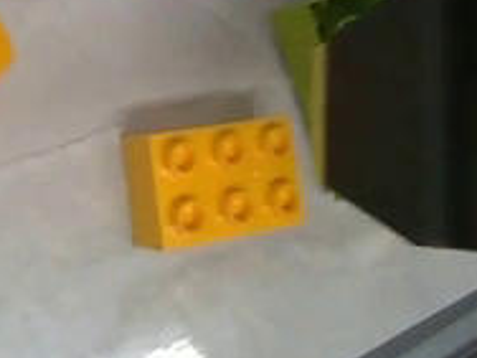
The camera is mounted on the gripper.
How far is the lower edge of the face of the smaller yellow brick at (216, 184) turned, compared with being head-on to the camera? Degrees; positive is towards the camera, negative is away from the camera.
-2

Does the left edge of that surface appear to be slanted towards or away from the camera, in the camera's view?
towards

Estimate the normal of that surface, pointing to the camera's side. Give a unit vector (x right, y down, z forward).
x=0.50, y=0.03, z=-0.87

